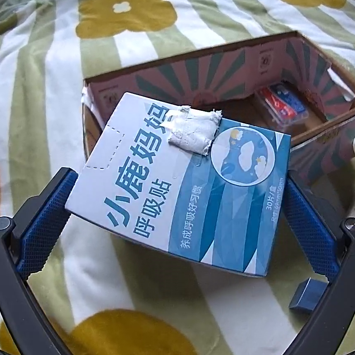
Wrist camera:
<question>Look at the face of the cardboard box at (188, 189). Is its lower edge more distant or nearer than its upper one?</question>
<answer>Nearer.</answer>
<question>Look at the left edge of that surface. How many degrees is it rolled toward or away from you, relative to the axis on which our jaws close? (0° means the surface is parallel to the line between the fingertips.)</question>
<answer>1 degree away.</answer>
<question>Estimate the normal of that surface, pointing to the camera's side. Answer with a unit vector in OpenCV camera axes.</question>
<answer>(0.00, -0.29, -0.96)</answer>
